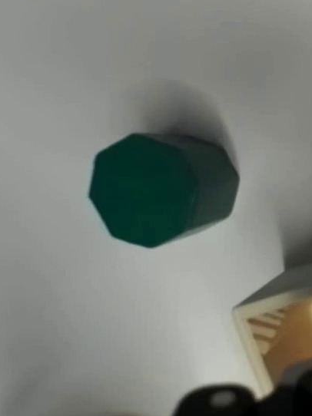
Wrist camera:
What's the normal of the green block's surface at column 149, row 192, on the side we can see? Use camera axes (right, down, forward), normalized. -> (-0.47, 0.08, -0.88)
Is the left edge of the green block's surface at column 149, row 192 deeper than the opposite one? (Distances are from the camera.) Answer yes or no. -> Yes
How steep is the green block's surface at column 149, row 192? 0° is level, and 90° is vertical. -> 3°
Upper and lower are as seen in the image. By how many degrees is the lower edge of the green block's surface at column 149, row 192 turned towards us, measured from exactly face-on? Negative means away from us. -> -4
